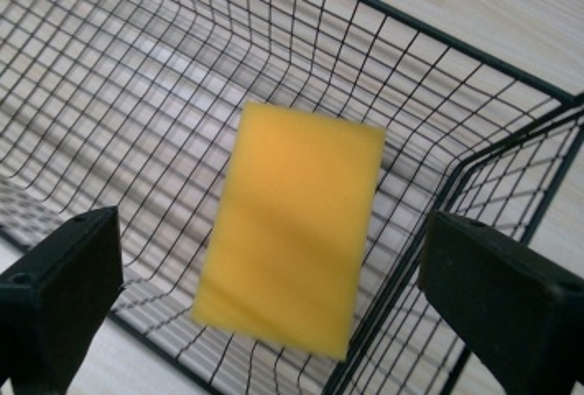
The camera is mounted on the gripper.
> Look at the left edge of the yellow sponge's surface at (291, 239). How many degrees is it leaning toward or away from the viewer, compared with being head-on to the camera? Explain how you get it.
Normal (right, down, forward): (0.07, -0.24, -0.97)
Result: Toward by 4°.
